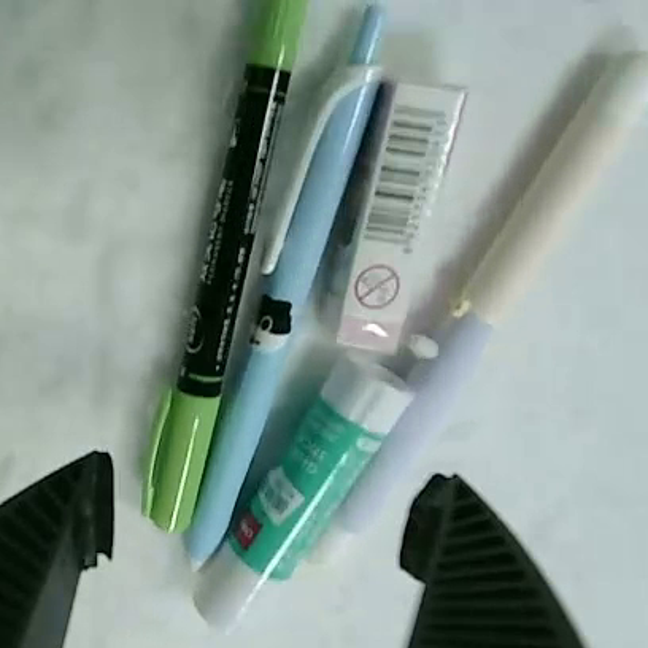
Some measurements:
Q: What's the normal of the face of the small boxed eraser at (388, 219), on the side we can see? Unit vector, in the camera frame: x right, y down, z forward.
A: [0.18, 0.25, -0.95]
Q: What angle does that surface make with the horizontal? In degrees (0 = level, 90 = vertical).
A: 3 deg
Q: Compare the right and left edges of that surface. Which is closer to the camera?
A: left
